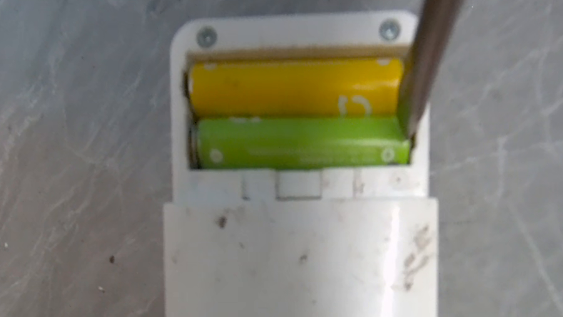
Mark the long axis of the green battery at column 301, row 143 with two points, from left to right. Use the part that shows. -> column 193, row 143 and column 410, row 143
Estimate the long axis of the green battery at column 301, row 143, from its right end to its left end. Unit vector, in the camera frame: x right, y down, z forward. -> (-0.99, 0.01, 0.12)
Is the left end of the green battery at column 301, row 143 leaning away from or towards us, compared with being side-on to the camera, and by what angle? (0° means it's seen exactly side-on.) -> 4° away.
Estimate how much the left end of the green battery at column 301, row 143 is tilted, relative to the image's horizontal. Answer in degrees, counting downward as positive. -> 0
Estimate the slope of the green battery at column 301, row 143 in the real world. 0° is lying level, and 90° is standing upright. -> 20°.
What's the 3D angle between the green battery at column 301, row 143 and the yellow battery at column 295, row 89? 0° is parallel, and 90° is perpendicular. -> 1°.
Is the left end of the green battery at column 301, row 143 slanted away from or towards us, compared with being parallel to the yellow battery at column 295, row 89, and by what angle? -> 1° towards.
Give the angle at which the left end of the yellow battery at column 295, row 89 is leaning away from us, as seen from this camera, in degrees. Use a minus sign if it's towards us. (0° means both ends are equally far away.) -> 6
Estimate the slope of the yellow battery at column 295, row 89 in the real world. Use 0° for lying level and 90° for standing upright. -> 19°.
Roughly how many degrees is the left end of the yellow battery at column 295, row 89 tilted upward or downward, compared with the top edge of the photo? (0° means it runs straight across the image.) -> 1° down.
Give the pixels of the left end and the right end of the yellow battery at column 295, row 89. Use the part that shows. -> column 188, row 91 and column 401, row 87
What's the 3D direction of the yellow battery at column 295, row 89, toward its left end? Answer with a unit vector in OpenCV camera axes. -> (-0.99, 0.02, 0.14)
